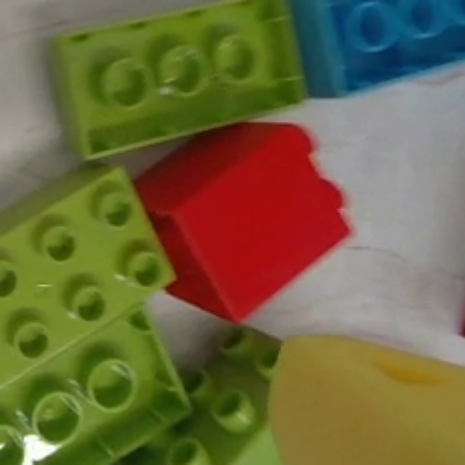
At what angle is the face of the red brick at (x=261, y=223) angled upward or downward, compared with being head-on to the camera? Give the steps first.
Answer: Normal (right, down, forward): x=0.55, y=0.13, z=-0.83
Result: down by 8°
